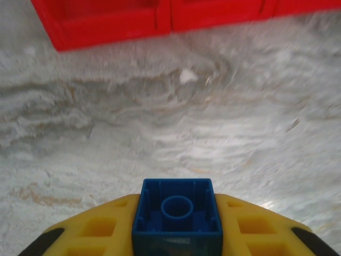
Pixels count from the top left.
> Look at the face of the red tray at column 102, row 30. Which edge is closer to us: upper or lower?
the upper edge
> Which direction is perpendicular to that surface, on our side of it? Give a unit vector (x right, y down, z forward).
[0.27, 0.67, -0.70]
